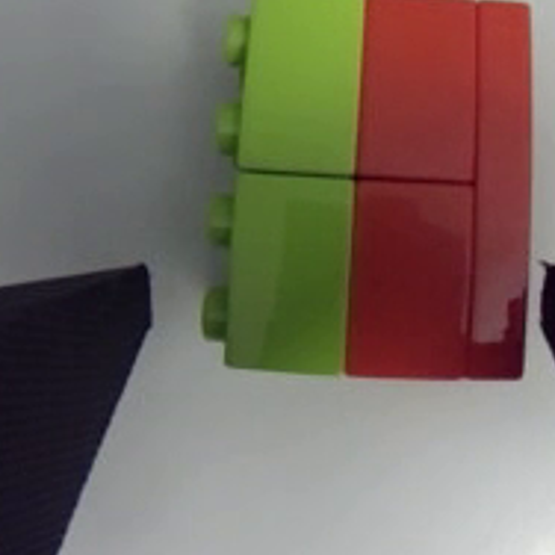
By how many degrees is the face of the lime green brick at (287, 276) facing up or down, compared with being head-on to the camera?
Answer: down by 2 deg
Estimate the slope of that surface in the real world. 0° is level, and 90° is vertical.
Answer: 0 deg
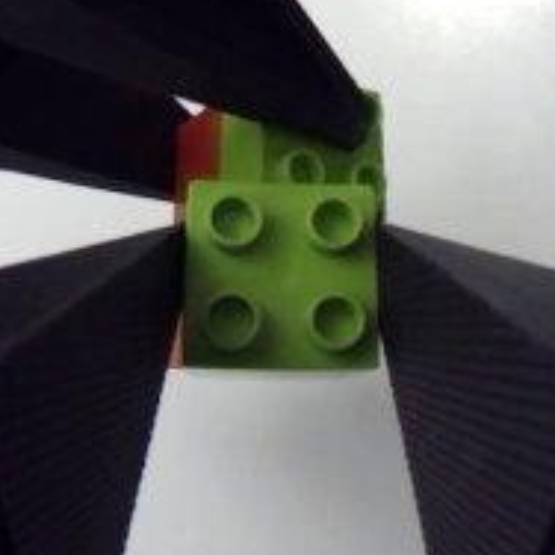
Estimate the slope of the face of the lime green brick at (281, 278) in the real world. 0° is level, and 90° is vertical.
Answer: 37 deg
